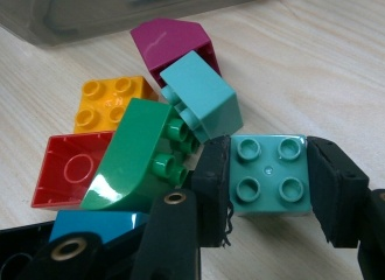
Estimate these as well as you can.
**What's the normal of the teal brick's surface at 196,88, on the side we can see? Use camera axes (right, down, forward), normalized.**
x=-0.27, y=-0.38, z=-0.88

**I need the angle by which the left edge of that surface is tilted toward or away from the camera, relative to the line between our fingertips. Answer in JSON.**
{"direction": "away", "degrees": 5}

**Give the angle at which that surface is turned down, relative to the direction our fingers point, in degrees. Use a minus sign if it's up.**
-40

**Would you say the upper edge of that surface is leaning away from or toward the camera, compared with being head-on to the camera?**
Away.

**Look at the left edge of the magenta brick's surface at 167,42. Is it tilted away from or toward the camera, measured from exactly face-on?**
Away.

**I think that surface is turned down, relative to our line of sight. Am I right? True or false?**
False.

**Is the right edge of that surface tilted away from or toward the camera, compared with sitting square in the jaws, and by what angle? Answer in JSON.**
{"direction": "toward", "degrees": 5}

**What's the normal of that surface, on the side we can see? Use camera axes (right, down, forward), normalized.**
x=-0.27, y=-0.38, z=-0.89

